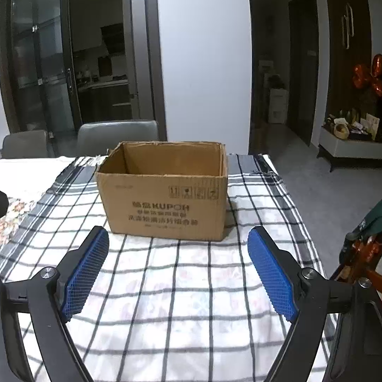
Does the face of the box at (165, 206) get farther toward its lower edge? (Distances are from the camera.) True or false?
True.
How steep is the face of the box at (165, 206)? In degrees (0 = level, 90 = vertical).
90°.
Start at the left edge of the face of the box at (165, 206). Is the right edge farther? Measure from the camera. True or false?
False.
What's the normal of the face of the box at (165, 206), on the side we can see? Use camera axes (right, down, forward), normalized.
(-0.10, 0.58, -0.81)
